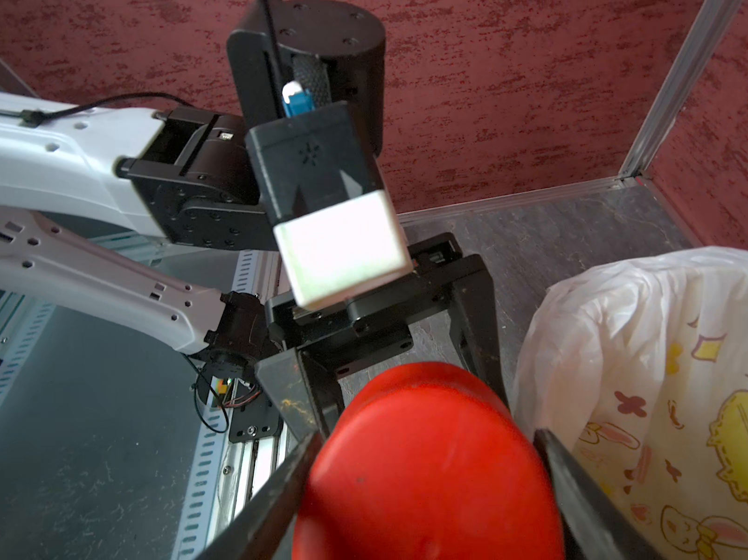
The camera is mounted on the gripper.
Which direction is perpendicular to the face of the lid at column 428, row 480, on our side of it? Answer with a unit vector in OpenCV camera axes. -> [-0.16, -0.21, -0.96]
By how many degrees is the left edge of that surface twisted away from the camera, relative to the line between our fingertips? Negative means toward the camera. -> 0
